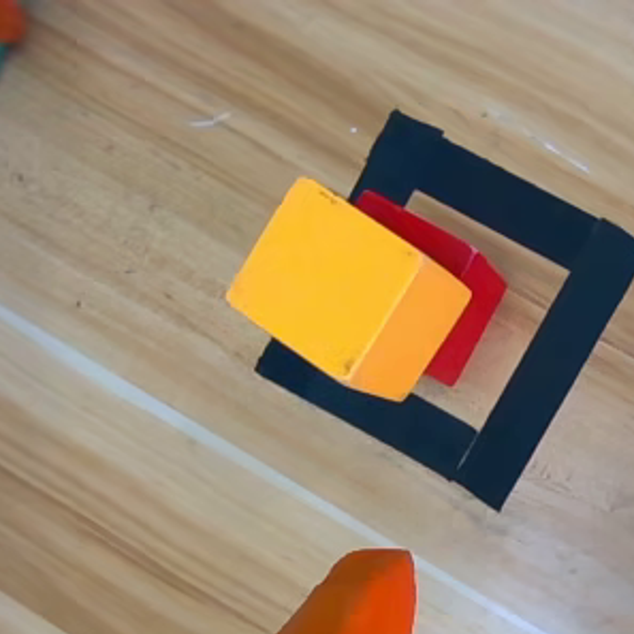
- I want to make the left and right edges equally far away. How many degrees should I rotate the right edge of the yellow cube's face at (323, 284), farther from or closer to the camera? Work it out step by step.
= Normal (right, down, forward): [-0.53, -0.17, -0.83]
Result: Turn it farther from the camera by 32 deg
